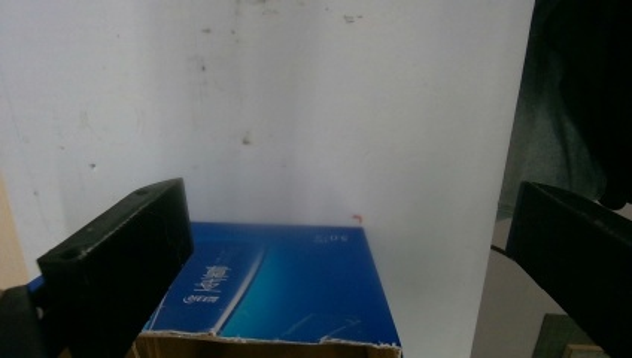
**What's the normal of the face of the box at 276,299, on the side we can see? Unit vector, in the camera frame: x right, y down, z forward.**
(0.04, -0.96, -0.27)

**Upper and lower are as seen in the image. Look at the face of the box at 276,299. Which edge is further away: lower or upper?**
The upper edge.

